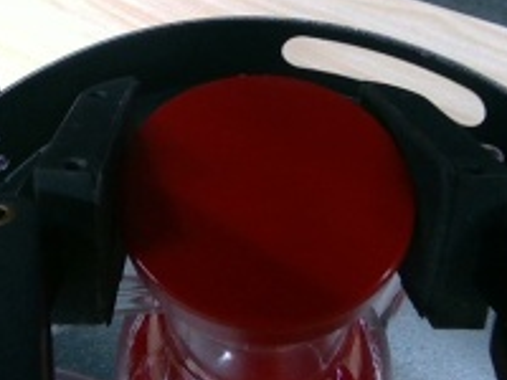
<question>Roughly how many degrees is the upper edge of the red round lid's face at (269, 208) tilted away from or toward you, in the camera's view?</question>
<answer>33 degrees away from me.</answer>
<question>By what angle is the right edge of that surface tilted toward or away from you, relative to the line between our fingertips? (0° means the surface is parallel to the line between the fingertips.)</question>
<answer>1 degree toward me.</answer>
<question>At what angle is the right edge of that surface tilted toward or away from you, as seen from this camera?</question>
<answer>5 degrees away from me.</answer>
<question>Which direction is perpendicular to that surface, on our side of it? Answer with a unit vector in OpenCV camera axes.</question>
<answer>x=0.06, y=-0.57, z=-0.82</answer>
